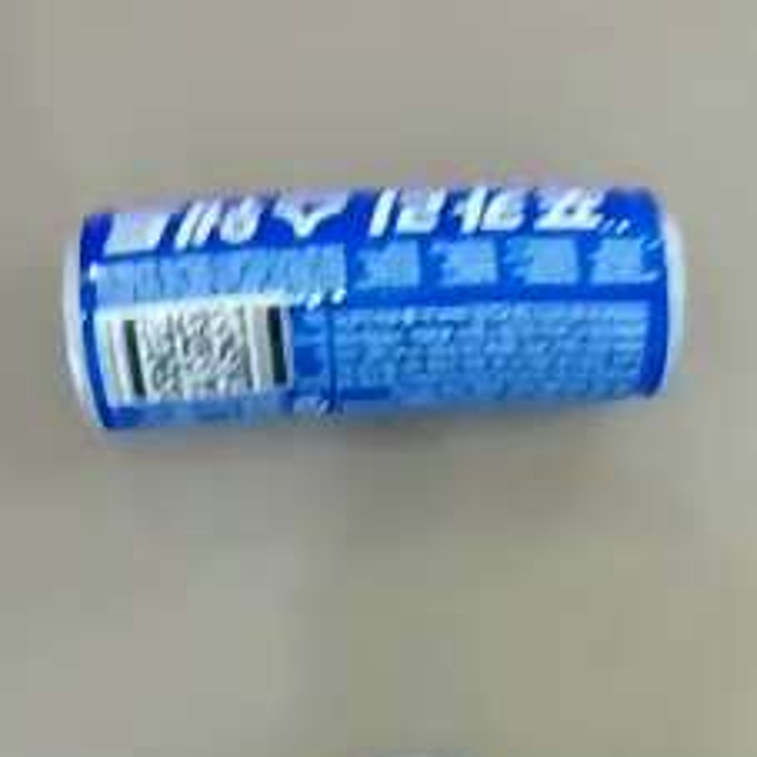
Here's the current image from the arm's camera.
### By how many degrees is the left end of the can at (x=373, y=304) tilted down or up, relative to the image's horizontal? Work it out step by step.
Ends: left (x=66, y=340); right (x=682, y=291)
Result: 5 degrees down

